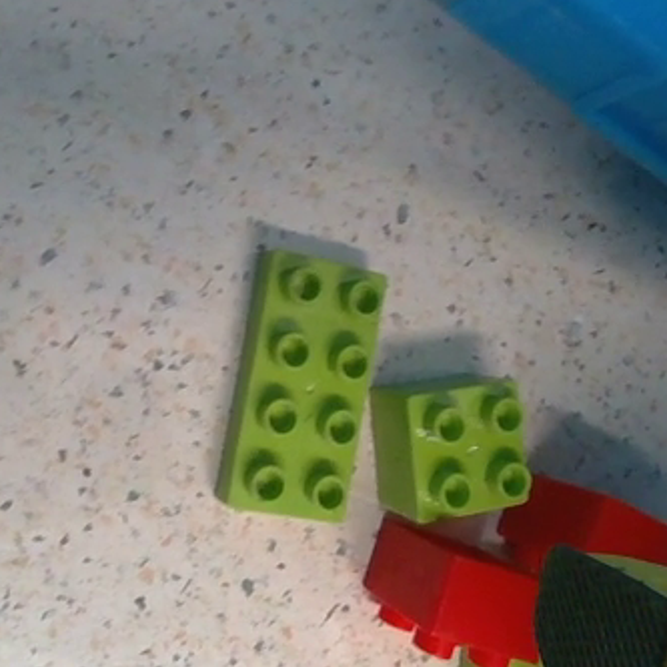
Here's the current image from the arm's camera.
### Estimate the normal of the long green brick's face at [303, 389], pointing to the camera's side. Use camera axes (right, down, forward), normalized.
[0.45, 0.02, -0.90]

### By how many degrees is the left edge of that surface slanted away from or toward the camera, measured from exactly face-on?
toward by 24 degrees

